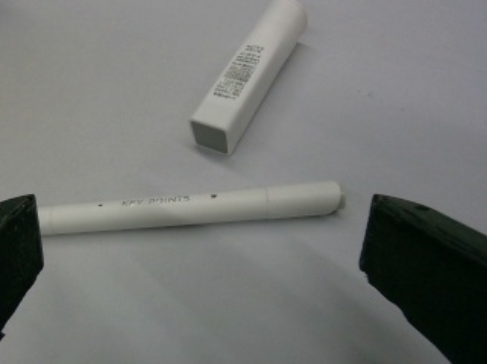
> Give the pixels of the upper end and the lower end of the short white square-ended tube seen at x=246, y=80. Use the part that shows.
x=300, y=2 and x=200, y=146
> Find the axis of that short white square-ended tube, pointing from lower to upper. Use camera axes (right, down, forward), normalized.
x=0.46, y=-0.78, z=0.43
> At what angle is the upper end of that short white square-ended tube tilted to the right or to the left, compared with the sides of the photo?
35° right.
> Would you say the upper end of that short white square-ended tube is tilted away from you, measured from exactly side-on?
Yep.
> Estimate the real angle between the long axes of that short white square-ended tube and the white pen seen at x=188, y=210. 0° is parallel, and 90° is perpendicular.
57°.
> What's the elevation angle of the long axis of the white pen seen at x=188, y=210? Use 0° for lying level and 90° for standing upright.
0°.
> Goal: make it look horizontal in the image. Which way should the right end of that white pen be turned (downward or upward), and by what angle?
Turn it 5° down.
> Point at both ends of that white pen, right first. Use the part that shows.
x=344, y=196 and x=38, y=222
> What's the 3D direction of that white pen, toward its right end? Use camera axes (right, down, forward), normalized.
x=0.99, y=-0.10, z=0.03
